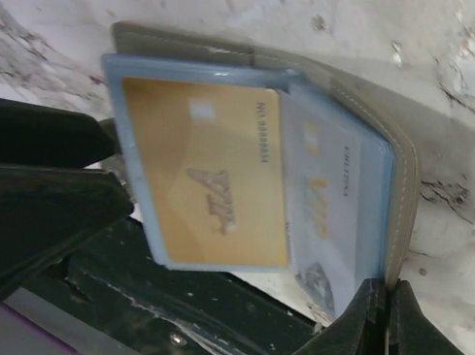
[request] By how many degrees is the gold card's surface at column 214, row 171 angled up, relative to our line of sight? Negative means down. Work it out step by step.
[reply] Normal (right, down, forward): [-0.23, 0.46, -0.86]
Result: -28
